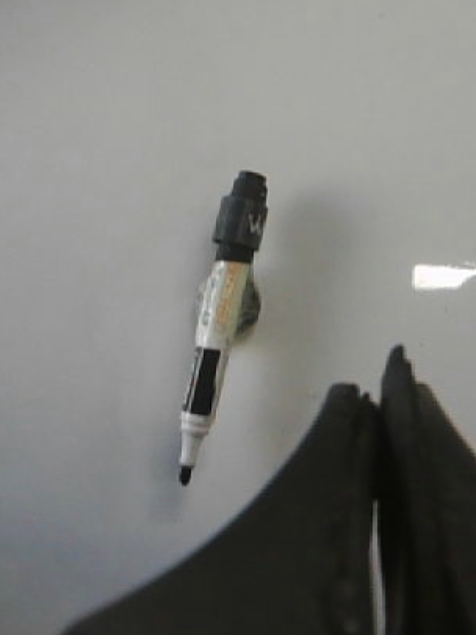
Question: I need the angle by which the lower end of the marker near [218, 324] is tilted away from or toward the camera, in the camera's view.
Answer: 0°

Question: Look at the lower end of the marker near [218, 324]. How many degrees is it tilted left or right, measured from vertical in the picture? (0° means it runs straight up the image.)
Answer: 13° left

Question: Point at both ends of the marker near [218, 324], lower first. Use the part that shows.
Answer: [182, 484] and [252, 172]

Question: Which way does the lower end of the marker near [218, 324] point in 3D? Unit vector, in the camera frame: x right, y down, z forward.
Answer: [-0.20, 0.98, -0.01]

